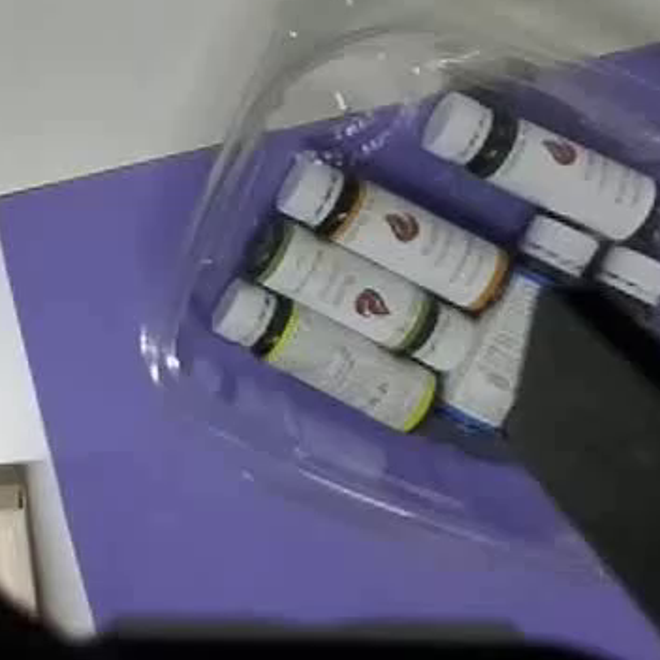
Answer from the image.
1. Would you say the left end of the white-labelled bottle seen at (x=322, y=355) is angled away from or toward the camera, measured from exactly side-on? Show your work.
Ends: left (x=218, y=302); right (x=430, y=411)
Axis, right to left (right, down, forward): (-0.86, -0.45, -0.25)
Result: Toward
